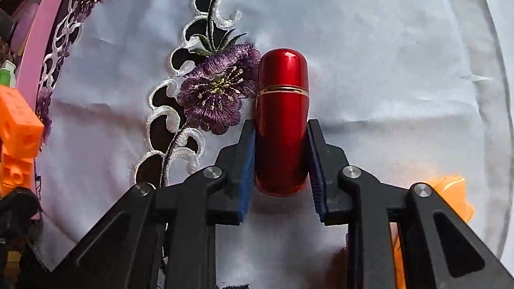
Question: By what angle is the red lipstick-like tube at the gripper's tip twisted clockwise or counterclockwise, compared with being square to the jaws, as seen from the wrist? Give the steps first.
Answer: Ends: upper (x=281, y=48); lower (x=279, y=196)
Axis, lower to upper (right, down, forward): x=0.03, y=-1.00, z=0.05
Fingers: x=0.09, y=-0.56, z=0.82
Result: 1 deg CW.

